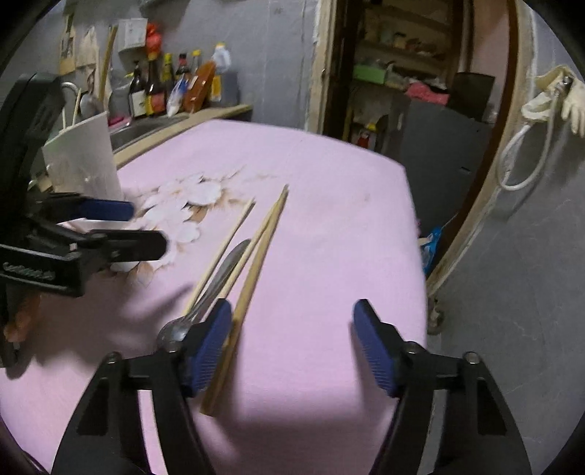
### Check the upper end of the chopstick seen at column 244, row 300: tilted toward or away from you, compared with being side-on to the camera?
away

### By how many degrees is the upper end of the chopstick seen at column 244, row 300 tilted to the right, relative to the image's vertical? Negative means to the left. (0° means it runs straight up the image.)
19

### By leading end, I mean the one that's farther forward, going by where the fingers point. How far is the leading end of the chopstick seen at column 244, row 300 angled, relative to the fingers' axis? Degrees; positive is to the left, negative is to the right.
-11

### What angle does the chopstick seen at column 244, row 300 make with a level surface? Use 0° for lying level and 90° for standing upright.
1°

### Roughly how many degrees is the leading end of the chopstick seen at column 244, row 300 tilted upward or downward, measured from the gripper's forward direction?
29° up

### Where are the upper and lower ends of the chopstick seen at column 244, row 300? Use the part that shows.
column 286, row 185 and column 208, row 415

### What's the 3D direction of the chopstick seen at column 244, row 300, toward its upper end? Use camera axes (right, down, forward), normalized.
x=0.16, y=-0.66, z=0.73

